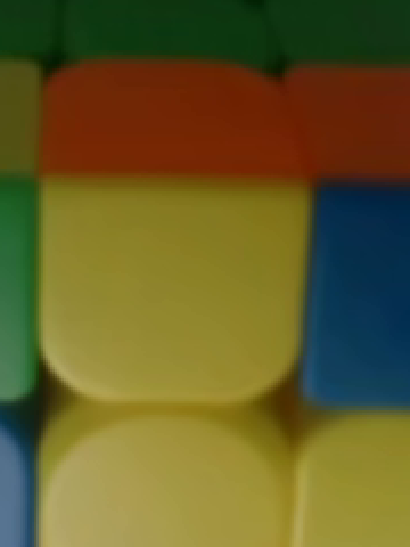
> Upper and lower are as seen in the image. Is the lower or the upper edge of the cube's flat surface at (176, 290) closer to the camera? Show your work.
Normal (right, down, forward): [0.06, 0.47, -0.88]
Result: the upper edge
